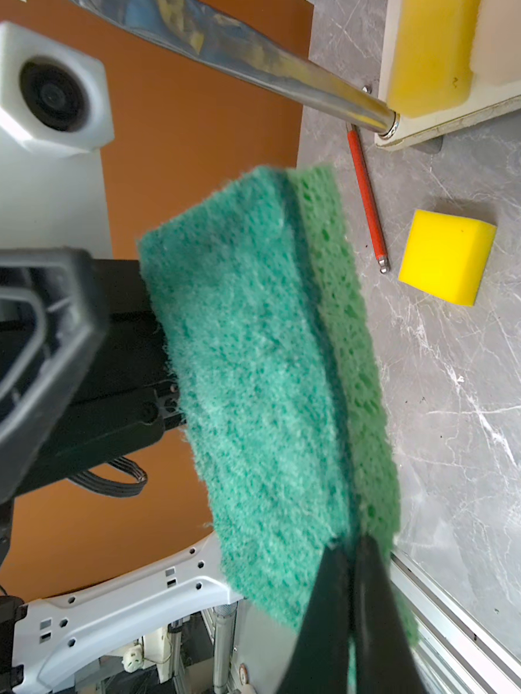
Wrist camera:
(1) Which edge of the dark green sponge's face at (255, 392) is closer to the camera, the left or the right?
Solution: right
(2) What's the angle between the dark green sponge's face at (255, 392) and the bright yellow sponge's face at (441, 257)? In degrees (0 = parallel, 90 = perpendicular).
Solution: 24 degrees
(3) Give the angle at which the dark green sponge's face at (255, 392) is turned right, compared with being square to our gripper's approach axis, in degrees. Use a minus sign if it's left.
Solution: -35
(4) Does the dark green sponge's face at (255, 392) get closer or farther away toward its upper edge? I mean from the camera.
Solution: closer
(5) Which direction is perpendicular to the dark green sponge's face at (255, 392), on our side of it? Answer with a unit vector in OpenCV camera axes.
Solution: [-0.72, 0.25, -0.65]
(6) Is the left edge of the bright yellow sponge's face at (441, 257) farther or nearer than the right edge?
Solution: farther
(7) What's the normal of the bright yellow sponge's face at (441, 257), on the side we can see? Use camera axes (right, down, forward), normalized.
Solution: [-0.92, -0.03, -0.40]
